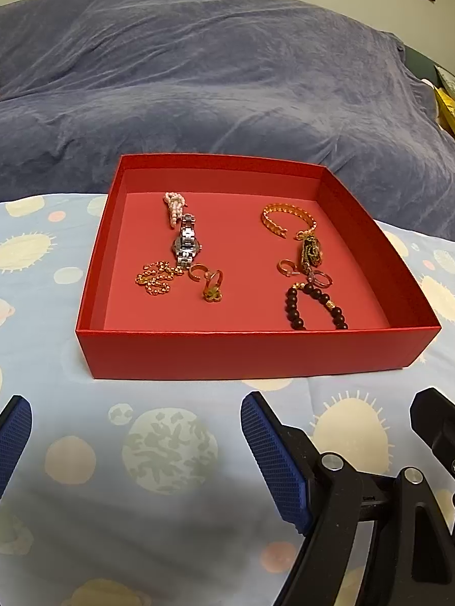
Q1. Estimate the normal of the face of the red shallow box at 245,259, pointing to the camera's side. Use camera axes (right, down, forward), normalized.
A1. [0.15, -0.66, -0.74]

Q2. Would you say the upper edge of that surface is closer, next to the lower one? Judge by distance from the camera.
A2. no

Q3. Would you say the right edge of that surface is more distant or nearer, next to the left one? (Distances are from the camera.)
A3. more distant

